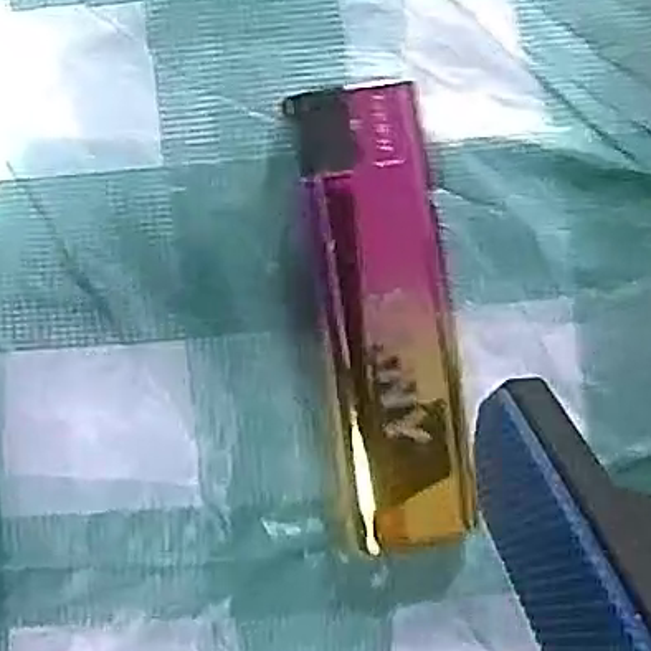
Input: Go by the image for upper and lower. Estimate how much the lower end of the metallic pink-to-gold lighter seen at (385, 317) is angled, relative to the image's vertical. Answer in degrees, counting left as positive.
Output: -7
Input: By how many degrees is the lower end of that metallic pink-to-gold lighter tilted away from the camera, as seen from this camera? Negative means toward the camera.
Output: 6
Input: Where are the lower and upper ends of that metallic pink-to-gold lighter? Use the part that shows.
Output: (411, 550) and (351, 85)
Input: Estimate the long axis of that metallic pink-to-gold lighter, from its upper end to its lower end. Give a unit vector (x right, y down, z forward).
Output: [0.13, 0.99, 0.09]
